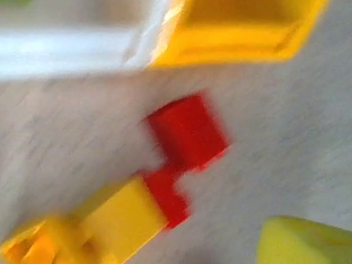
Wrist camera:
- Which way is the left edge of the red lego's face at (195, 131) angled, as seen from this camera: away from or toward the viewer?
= Toward
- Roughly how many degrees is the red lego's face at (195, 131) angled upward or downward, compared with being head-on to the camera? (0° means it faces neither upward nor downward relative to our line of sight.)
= Up by 11°
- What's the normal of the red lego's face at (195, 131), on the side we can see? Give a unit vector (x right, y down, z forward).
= x=0.52, y=-0.15, z=-0.84
